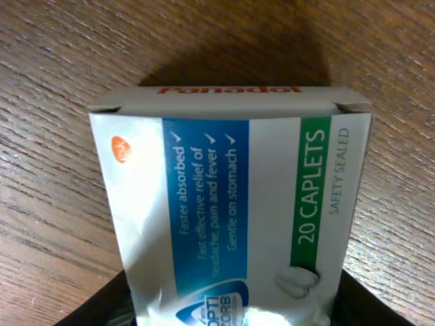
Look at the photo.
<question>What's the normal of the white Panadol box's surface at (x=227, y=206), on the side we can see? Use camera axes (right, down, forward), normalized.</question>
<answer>[-0.03, 0.37, -0.93]</answer>
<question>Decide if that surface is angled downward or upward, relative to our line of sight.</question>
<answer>Down</answer>
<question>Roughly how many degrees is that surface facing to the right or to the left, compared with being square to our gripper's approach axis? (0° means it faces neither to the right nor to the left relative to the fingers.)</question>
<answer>1 deg right</answer>
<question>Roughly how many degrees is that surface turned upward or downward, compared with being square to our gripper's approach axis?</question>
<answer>5 deg up</answer>
